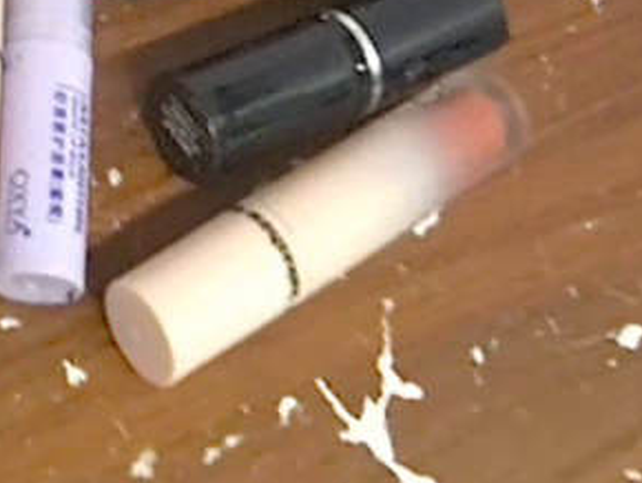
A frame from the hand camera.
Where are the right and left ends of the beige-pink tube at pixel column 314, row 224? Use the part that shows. column 517, row 95 and column 120, row 348
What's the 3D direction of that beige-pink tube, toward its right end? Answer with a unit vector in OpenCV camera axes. x=0.68, y=-0.44, z=0.58
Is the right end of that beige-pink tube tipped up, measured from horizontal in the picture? Yep
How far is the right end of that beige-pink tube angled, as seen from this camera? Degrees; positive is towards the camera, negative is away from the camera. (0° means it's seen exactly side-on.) -37
